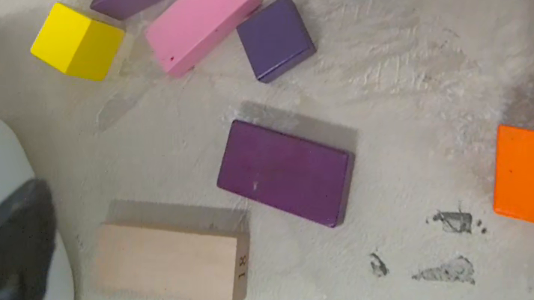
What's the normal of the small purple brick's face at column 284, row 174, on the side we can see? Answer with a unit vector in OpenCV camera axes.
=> (-0.39, -0.01, -0.92)
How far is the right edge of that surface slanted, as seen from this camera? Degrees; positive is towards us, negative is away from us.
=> 21
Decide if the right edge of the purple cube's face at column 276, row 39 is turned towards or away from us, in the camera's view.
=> towards us
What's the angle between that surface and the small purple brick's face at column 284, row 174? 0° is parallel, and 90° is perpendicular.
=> 0°
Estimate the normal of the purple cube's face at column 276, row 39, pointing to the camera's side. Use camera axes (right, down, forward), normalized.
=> (-0.39, -0.01, -0.92)
